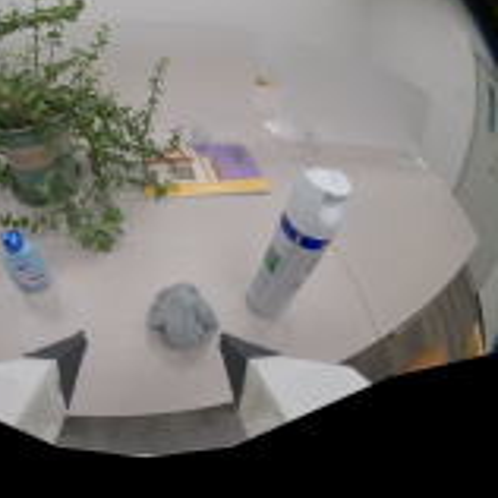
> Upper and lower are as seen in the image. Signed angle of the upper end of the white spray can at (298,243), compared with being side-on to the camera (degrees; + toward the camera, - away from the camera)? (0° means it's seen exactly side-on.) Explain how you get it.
Ends: upper (332,168); lower (256,314)
Axis, lower to upper (right, down, forward): (0.26, -0.67, -0.69)
Result: 42
